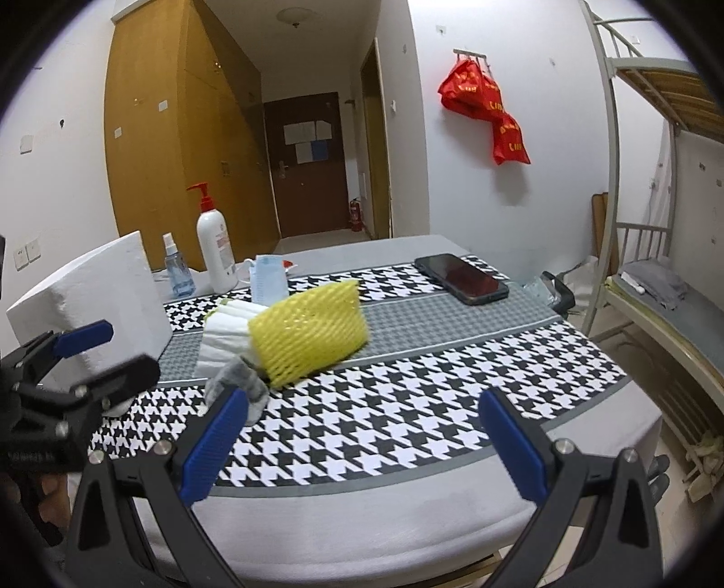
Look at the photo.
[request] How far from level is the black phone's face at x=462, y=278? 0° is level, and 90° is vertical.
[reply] 1°.
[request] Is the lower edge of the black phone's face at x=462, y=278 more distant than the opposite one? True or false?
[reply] False.
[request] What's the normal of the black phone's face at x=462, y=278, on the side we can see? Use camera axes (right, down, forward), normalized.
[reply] [-0.11, -0.88, -0.46]
